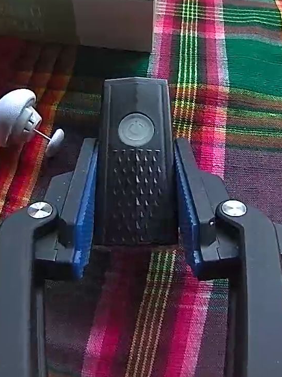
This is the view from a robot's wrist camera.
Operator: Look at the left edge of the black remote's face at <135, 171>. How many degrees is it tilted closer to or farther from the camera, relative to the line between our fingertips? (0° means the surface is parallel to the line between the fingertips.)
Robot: farther by 1°
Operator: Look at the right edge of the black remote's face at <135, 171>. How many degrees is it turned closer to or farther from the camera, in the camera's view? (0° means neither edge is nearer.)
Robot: 0°
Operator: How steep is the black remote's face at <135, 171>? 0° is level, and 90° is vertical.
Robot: 5°
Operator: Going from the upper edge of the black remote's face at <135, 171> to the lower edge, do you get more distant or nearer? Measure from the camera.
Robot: nearer
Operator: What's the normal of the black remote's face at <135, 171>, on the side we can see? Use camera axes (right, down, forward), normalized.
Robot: x=0.01, y=-0.21, z=-0.98
